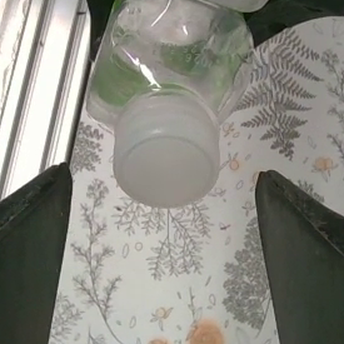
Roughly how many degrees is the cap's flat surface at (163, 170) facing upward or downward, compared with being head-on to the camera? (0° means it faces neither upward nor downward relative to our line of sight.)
41 degrees down
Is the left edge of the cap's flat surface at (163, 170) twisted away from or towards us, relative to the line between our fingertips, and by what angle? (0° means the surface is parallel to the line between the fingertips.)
3 degrees towards
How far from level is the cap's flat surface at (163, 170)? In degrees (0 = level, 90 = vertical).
47 degrees
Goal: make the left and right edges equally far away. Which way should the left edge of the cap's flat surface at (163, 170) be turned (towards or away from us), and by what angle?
turn it 3 degrees away from us
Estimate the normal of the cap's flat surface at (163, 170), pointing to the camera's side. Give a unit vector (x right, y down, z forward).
[0.05, 0.66, -0.75]
